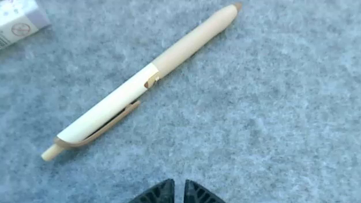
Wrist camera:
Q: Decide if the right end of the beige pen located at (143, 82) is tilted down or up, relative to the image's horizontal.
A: up
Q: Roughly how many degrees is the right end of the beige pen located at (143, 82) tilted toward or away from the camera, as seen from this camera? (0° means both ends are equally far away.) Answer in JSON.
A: {"direction": "away", "degrees": 10}
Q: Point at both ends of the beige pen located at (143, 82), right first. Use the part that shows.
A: (241, 2) and (46, 161)
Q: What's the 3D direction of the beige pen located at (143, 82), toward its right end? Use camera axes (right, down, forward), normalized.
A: (0.75, -0.63, 0.20)
